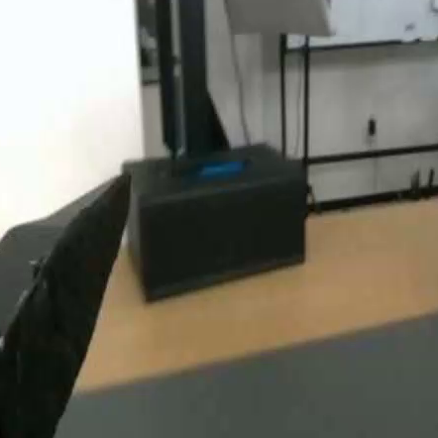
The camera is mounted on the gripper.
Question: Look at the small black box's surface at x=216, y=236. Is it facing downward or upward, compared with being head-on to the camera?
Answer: Down.

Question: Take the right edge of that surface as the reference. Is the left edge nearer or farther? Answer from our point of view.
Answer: Nearer.

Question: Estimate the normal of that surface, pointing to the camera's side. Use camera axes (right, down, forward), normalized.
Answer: [0.33, 0.27, -0.90]

